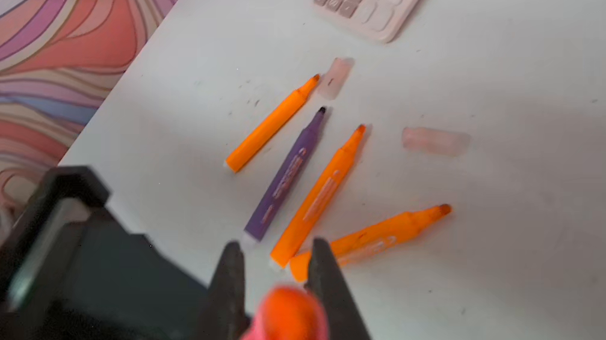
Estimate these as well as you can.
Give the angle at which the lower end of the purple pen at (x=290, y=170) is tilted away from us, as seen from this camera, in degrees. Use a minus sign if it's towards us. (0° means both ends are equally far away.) -4
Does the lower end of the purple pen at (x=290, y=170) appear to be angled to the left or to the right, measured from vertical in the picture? Left.
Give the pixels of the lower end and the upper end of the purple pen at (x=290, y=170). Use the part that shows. (x=251, y=236) and (x=326, y=108)
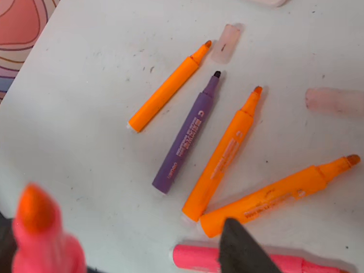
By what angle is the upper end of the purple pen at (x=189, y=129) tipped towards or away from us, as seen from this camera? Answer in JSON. {"direction": "away", "degrees": 3}
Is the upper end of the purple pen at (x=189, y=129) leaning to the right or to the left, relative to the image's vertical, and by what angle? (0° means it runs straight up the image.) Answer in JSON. {"direction": "right", "degrees": 27}
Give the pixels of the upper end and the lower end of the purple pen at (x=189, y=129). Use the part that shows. (x=219, y=71) and (x=159, y=190)
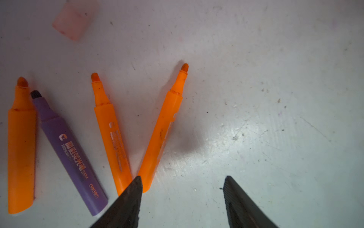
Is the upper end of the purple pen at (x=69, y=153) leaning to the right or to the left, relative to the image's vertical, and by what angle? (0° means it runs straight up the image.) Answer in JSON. {"direction": "left", "degrees": 30}
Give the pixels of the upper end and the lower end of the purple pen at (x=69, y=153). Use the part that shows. (x=33, y=90) and (x=102, y=209)
